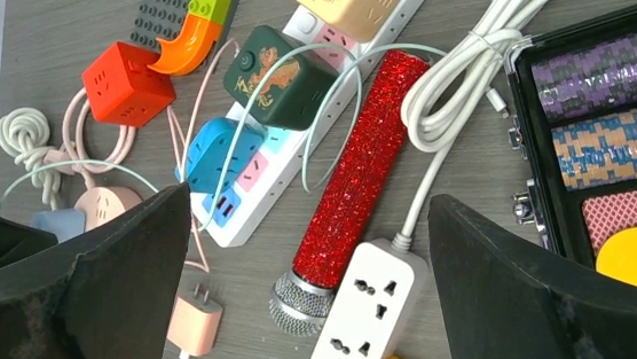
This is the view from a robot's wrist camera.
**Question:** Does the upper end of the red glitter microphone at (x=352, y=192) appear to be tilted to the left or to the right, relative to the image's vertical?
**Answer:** Right

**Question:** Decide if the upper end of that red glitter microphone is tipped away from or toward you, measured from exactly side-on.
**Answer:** Toward

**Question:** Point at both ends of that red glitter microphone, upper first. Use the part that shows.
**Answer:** (x=410, y=54) and (x=291, y=334)

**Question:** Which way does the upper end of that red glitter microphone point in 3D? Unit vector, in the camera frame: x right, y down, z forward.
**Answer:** (0.38, -0.91, -0.16)

